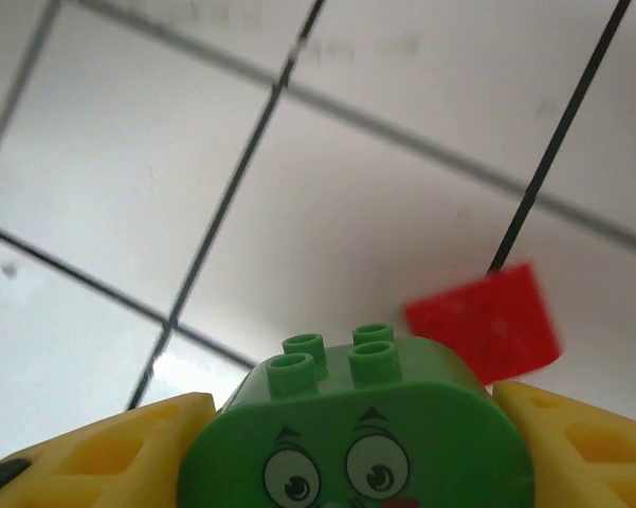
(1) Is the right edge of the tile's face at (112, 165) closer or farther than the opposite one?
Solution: closer
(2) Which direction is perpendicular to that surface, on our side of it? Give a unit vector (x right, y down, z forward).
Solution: [-0.15, -0.03, -0.99]
